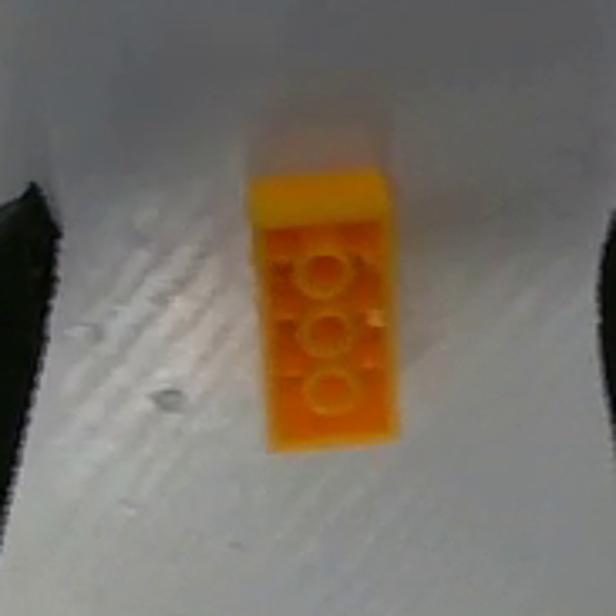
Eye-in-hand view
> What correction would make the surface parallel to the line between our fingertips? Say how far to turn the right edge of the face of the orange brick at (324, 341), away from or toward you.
turn it toward me by 7 deg
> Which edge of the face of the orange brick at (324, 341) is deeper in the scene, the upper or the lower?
the lower edge
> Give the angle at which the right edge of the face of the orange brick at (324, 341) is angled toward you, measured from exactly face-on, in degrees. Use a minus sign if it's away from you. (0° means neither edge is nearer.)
-5
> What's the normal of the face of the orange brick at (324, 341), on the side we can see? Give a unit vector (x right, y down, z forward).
x=0.07, y=0.50, z=-0.86
